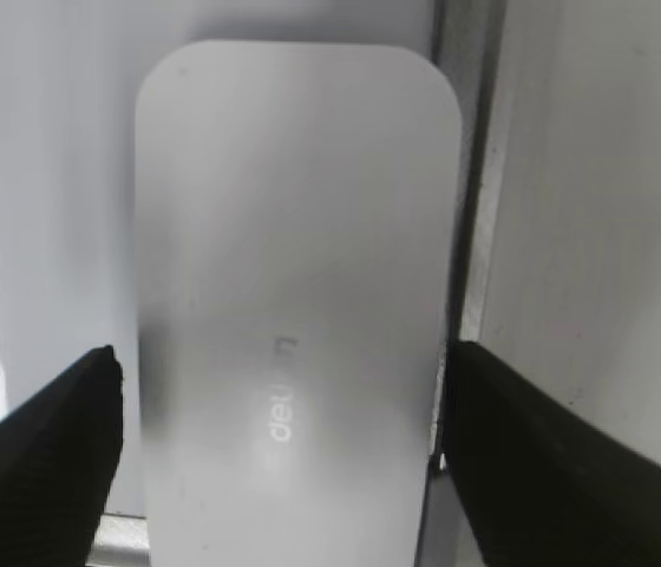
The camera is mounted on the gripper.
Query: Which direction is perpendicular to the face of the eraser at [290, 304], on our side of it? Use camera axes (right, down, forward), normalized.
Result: x=0.00, y=0.26, z=-0.97
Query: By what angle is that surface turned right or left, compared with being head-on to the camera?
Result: Left by 4 degrees
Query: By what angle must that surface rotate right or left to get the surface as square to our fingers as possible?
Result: Turn it right by 6 degrees
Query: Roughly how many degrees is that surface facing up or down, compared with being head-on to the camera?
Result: Down by 17 degrees
